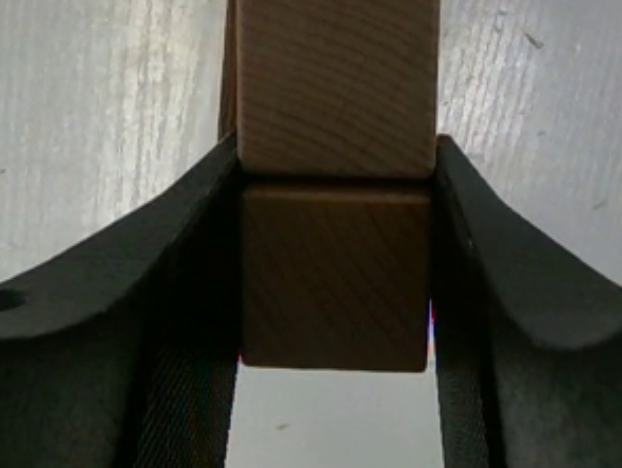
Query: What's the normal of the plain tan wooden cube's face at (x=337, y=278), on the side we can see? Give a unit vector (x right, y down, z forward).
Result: [-0.10, 0.35, -0.93]
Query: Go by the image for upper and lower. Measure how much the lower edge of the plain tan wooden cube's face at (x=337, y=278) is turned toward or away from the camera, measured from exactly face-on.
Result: 23 degrees away
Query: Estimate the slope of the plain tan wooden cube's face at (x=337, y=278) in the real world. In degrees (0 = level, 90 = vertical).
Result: 7 degrees
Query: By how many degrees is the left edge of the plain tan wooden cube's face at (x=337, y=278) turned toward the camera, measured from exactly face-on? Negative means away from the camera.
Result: -4
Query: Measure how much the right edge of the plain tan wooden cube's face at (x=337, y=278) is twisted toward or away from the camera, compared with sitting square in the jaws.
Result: 1 degree toward
